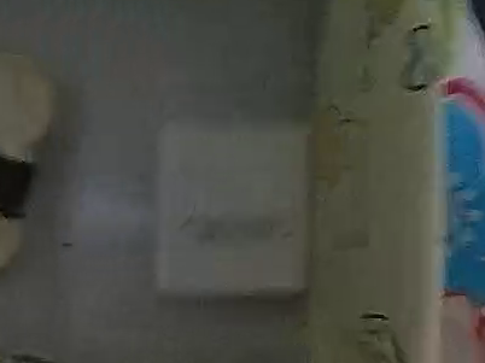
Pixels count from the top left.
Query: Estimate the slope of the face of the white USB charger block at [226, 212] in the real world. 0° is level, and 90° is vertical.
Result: 2°
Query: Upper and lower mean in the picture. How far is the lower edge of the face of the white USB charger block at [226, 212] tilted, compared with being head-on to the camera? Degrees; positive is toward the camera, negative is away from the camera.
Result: -6
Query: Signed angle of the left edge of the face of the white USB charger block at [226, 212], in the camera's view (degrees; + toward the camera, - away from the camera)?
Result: 1
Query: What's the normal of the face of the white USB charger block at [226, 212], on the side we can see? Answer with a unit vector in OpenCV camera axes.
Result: [0.04, 0.06, -1.00]
